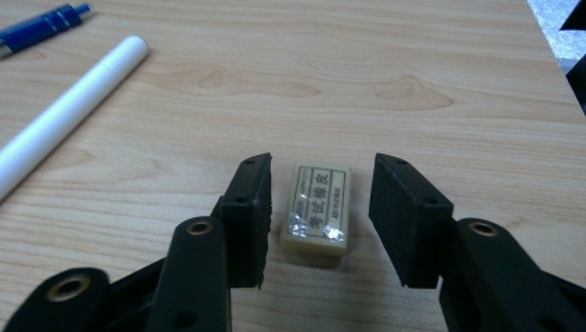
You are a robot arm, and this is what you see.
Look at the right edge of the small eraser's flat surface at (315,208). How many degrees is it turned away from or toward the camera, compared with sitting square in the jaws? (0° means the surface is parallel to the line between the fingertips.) 2 deg toward
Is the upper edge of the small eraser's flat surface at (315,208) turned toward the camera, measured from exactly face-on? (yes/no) no
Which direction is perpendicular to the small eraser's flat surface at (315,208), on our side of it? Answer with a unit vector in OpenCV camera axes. (-0.03, -0.55, -0.84)
